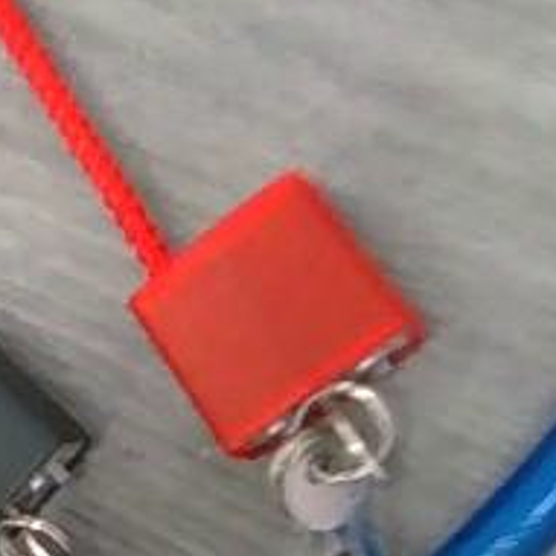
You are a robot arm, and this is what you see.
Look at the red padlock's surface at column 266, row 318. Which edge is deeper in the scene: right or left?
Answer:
The left edge.
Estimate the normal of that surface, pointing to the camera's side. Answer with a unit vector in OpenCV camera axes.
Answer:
(-0.21, -0.16, -0.97)
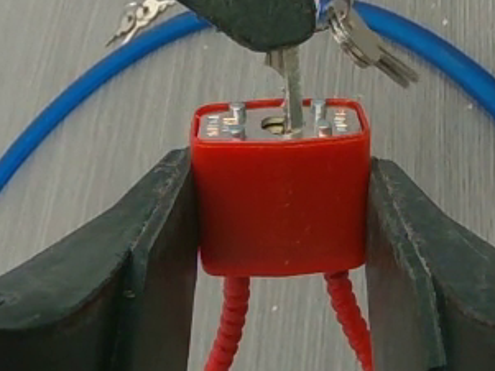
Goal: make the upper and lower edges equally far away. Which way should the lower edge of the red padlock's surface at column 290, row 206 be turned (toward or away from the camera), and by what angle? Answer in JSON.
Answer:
{"turn": "toward", "degrees": 29}
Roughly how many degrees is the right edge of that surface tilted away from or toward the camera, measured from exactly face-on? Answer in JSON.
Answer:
{"direction": "away", "degrees": 3}
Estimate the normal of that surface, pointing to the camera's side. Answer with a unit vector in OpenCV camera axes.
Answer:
(0.00, 0.45, -0.89)
